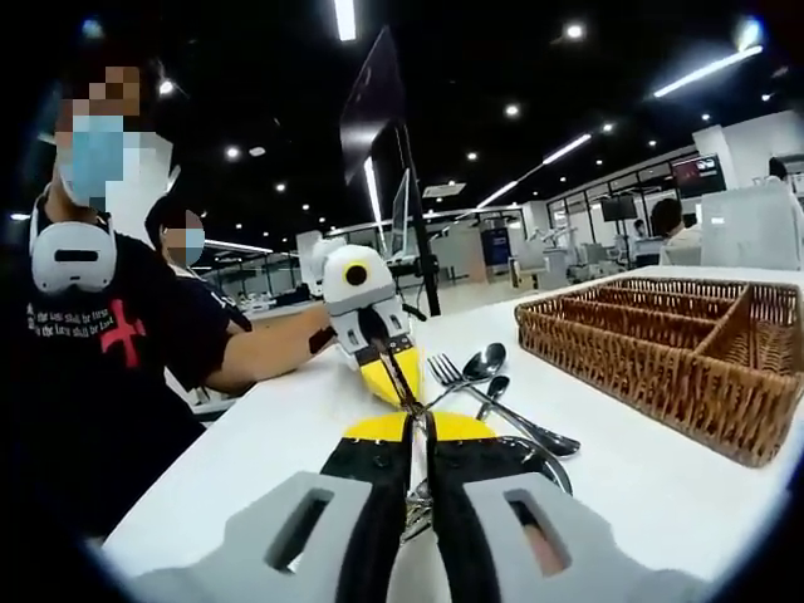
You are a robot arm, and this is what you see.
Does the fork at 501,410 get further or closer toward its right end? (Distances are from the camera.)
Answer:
closer
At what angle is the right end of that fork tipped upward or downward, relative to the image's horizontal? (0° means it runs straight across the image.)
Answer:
33 degrees downward
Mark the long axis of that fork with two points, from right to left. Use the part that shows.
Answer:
574,455 and 429,360
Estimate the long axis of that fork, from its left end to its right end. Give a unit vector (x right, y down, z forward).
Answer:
(0.28, 0.07, -0.96)
